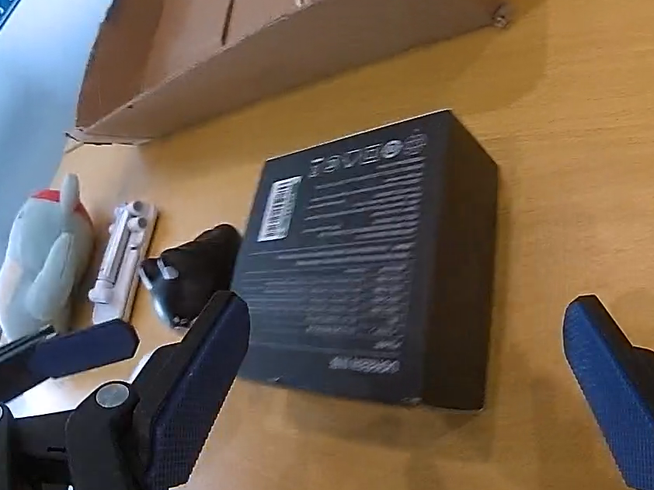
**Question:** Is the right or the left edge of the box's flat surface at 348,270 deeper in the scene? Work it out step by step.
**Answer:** Normal (right, down, forward): x=-0.67, y=-0.33, z=-0.67
Result: left

